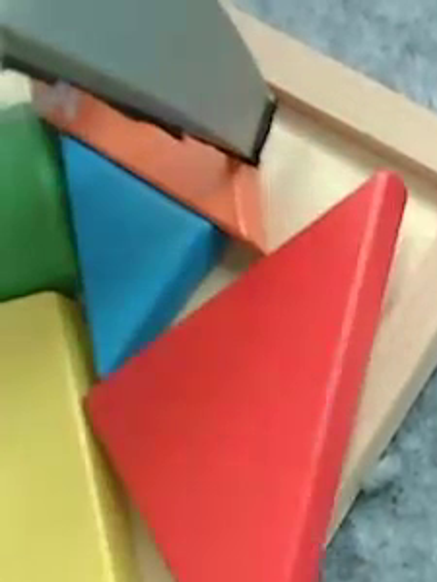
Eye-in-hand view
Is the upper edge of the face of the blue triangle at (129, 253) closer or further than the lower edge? Further
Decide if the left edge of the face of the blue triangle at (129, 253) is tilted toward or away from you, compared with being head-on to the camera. Away from me
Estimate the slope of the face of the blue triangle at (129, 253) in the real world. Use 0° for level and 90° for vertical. 0 degrees
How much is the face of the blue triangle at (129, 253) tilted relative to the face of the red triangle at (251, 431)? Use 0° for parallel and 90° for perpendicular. 15 degrees
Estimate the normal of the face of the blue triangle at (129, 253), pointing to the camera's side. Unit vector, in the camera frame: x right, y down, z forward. (-0.43, -0.31, -0.85)
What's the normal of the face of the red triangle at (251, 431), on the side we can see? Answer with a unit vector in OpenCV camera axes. (-0.63, -0.37, -0.69)
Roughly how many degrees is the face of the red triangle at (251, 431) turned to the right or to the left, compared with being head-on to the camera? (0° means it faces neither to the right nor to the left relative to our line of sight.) 40 degrees to the left
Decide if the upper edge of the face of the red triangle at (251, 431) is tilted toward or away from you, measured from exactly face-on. Away from me
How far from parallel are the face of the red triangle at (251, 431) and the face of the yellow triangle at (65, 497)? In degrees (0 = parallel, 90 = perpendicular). 16 degrees
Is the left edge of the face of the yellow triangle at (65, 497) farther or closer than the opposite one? Farther
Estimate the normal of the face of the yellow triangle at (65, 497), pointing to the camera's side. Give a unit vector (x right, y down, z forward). (-0.42, -0.30, -0.86)
